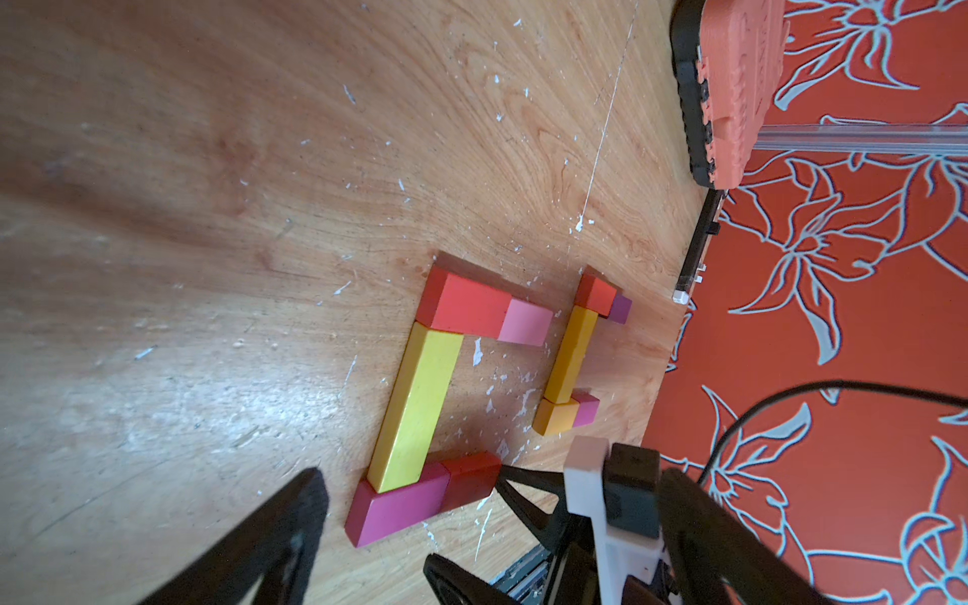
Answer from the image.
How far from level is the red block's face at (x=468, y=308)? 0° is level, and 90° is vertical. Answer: 1°
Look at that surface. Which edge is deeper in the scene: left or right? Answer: the right edge
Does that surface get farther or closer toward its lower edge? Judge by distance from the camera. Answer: farther
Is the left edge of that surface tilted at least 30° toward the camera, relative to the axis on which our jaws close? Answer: yes
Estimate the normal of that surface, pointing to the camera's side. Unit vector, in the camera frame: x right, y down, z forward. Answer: (0.70, 0.30, -0.64)
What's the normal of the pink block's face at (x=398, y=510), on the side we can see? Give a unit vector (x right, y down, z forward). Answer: (0.71, 0.30, -0.64)
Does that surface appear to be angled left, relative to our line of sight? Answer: no
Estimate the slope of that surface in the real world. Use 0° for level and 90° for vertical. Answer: 1°
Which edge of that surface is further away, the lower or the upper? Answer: the lower edge
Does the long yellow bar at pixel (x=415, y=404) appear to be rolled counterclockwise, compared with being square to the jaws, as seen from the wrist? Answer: no
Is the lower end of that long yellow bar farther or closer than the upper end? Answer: farther
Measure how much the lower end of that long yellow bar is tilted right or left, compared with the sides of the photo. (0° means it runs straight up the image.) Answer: left by 17°
